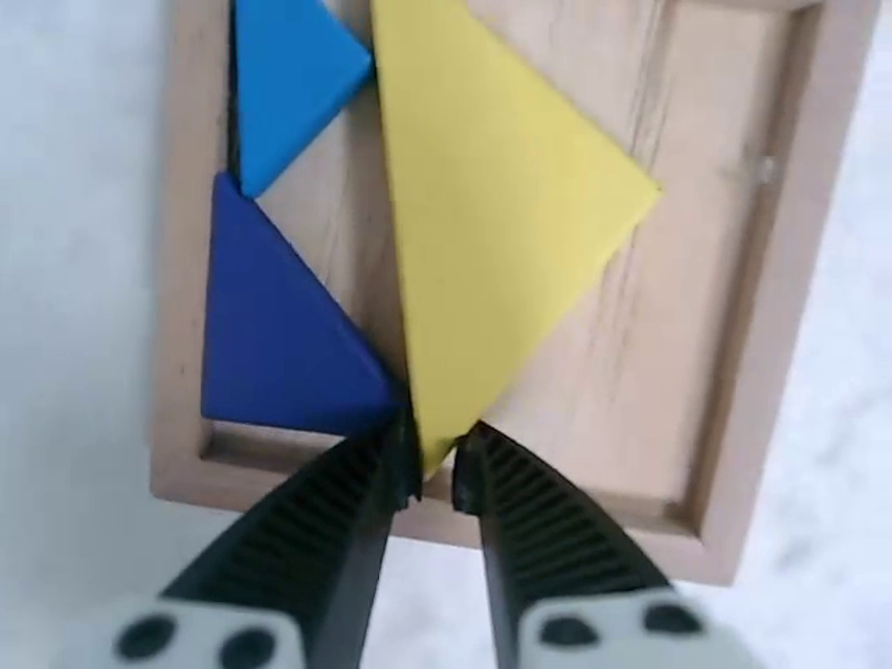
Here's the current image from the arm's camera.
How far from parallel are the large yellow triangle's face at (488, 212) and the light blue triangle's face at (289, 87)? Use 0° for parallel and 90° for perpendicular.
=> 3°
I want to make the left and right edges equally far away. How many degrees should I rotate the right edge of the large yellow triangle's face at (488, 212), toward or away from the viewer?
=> 0°
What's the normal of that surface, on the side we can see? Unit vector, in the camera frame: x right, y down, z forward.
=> (-0.06, 0.17, -0.98)
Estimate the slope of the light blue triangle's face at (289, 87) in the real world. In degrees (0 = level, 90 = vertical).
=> 4°
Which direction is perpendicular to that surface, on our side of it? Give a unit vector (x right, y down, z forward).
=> (-0.05, 0.22, -0.97)
